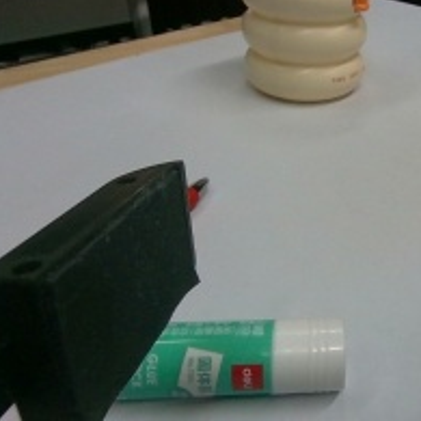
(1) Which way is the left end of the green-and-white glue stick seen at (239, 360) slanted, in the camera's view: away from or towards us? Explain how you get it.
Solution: Ends: left (121, 367); right (345, 354)
Axis, right to left (right, down, forward): [-0.98, 0.00, 0.20]
Result: Away.
